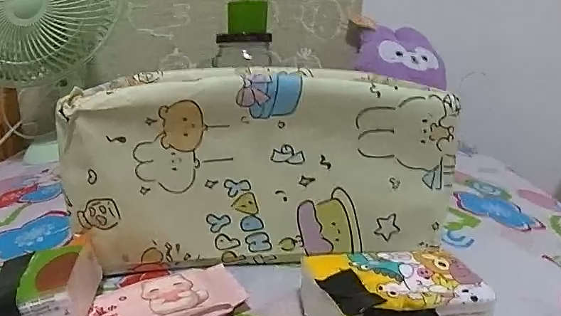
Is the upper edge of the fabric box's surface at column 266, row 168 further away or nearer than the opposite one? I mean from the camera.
Nearer

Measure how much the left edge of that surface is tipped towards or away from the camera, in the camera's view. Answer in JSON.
{"direction": "towards", "degrees": 6}

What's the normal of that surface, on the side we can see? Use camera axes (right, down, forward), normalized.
x=0.12, y=0.26, z=-0.96

